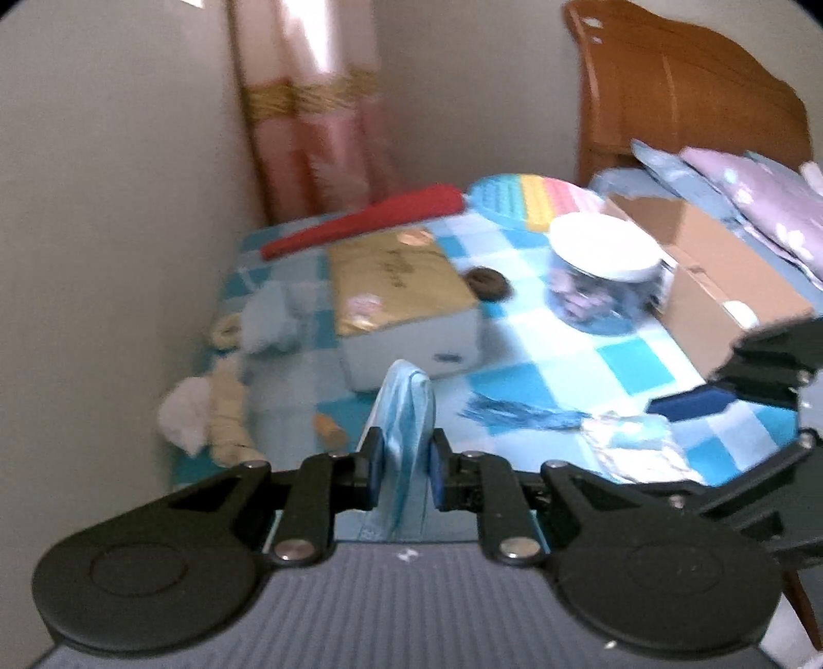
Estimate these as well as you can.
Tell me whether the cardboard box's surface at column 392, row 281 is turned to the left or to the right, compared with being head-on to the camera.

To the left

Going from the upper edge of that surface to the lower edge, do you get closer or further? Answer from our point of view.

Closer

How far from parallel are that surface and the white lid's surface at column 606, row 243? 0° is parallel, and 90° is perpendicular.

2 degrees

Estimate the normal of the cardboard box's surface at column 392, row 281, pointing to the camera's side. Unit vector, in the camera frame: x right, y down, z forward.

[-0.07, -0.75, -0.66]

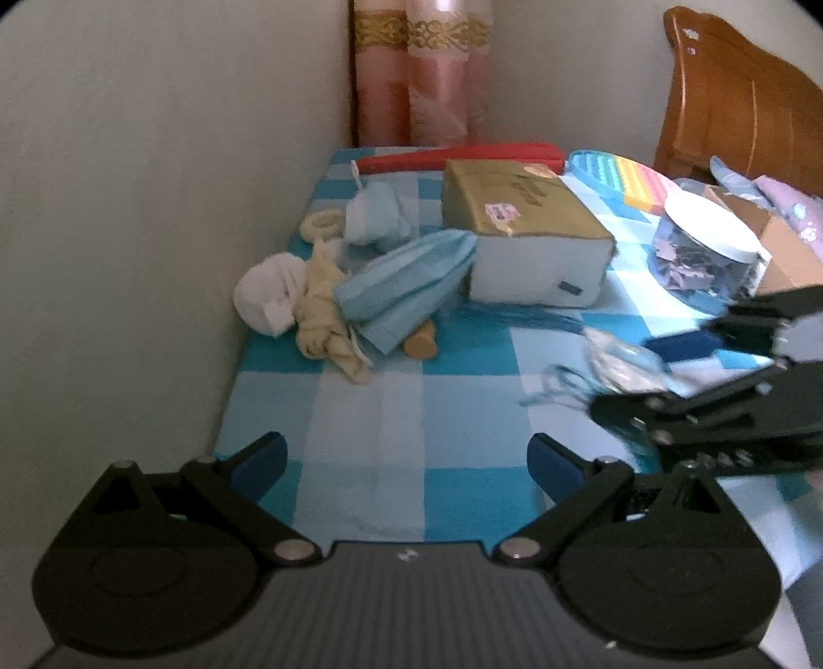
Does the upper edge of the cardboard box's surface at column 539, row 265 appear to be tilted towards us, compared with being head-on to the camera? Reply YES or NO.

YES

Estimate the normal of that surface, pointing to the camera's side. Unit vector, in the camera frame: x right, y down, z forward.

[0.06, 0.68, -0.73]

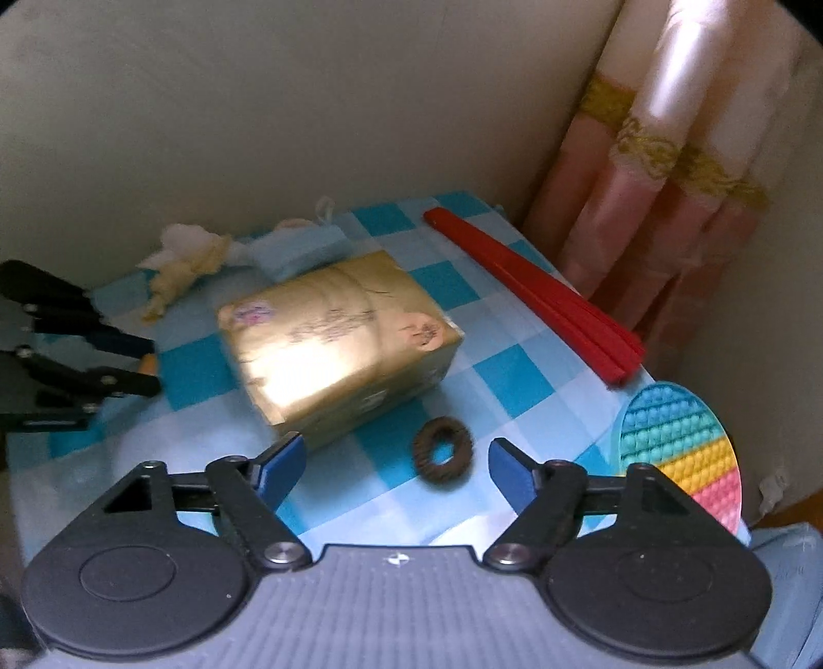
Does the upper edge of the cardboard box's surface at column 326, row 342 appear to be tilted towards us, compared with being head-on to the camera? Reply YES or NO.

NO

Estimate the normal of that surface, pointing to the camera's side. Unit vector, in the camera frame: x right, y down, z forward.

[0.21, -0.60, -0.77]

